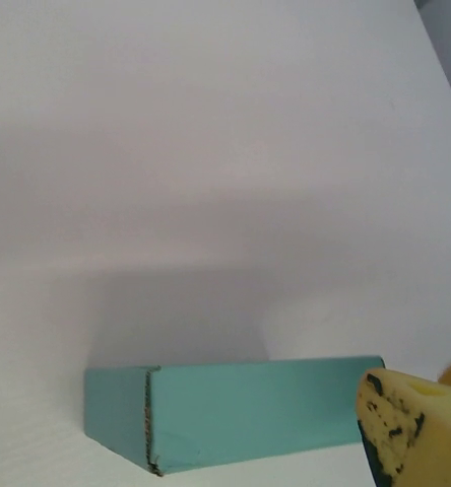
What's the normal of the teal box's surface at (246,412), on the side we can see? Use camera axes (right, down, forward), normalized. (0.54, -0.30, -0.78)
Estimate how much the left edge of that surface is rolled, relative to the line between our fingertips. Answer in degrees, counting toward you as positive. 24
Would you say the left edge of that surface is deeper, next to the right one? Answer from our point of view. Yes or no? No
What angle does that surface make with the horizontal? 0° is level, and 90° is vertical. 1°
